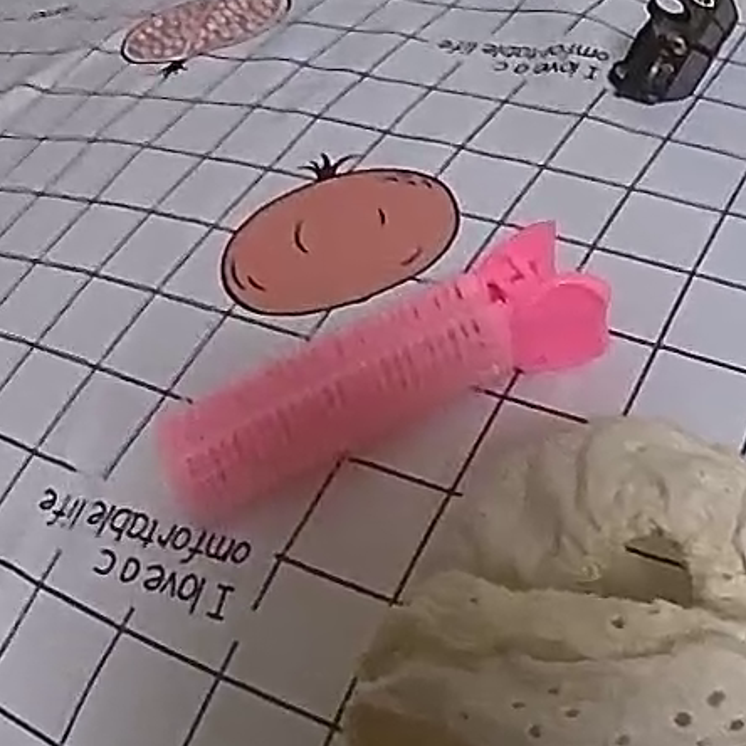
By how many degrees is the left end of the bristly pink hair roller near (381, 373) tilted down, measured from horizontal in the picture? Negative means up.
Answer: 28
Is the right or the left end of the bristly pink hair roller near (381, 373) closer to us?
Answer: Left
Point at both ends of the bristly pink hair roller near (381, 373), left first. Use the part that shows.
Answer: (171, 495) and (602, 266)
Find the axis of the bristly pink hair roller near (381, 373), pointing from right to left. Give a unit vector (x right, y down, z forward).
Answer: (-0.89, 0.43, -0.12)
